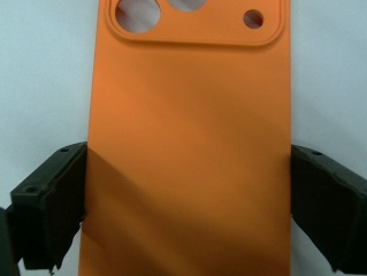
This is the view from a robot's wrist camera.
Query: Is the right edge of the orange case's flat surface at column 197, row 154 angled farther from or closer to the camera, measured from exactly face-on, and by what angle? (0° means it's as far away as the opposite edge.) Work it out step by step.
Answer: Normal (right, down, forward): [0.06, -0.07, -1.00]
Result: 7° farther from the camera
